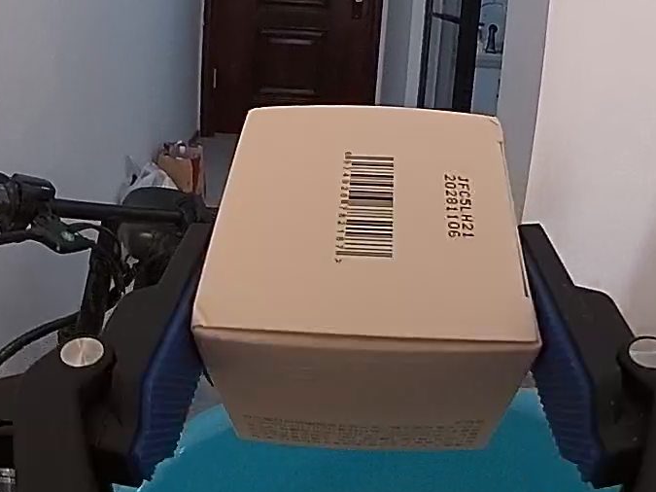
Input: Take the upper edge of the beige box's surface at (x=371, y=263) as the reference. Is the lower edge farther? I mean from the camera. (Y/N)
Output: N
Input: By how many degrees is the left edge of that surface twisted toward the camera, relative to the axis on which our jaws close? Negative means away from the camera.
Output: 1
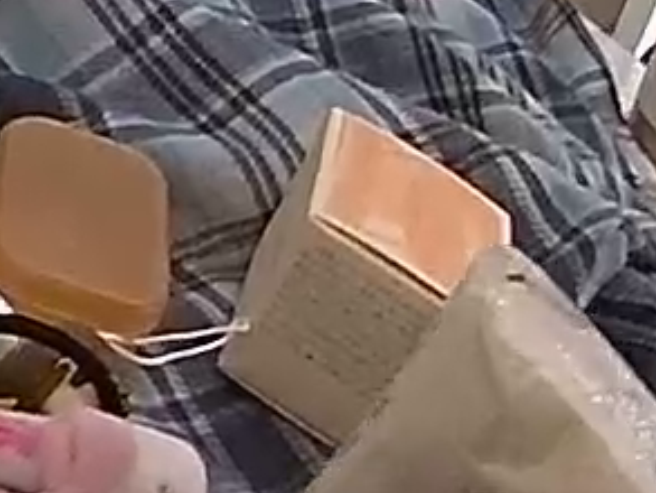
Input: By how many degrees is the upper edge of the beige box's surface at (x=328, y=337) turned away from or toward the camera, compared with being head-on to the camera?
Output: 33 degrees toward the camera
